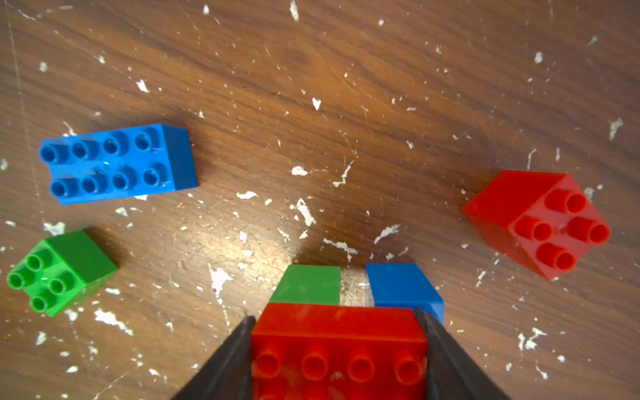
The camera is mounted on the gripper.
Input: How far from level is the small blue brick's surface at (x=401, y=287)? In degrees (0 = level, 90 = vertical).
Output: 87 deg
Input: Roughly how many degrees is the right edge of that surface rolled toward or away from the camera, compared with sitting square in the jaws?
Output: 1 deg toward the camera
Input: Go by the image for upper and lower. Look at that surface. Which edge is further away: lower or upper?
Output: the upper edge
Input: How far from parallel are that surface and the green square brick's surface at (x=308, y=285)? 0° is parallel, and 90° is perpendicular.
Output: 4 deg
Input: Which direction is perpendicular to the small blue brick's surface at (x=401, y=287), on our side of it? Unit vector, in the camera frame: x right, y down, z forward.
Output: (-0.03, -0.98, -0.20)
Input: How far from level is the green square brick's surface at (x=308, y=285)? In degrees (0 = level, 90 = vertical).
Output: 89 deg
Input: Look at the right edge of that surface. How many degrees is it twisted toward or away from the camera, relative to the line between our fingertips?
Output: 2 deg away from the camera
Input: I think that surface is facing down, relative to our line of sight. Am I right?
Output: no
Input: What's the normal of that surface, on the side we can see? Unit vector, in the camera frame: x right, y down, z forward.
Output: (0.03, -0.98, -0.17)
